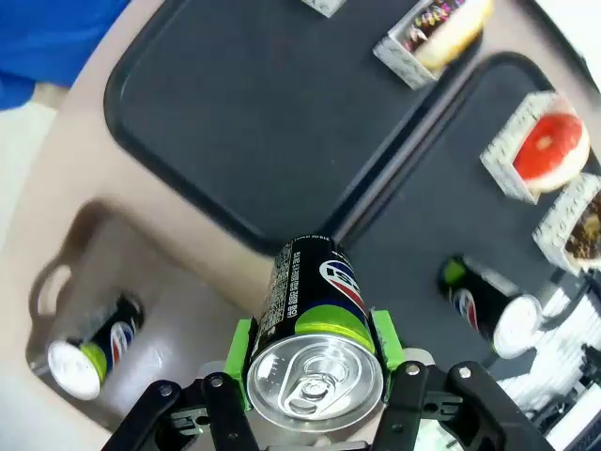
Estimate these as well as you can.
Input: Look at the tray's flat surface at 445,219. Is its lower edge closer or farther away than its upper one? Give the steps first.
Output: Normal (right, down, forward): x=0.04, y=0.23, z=-0.97
Result: farther away
